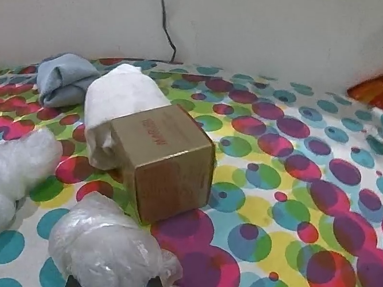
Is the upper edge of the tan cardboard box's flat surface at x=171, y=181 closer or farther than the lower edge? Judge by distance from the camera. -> closer
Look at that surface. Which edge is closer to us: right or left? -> left
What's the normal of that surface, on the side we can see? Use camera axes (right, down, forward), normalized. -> (0.44, 0.53, -0.73)
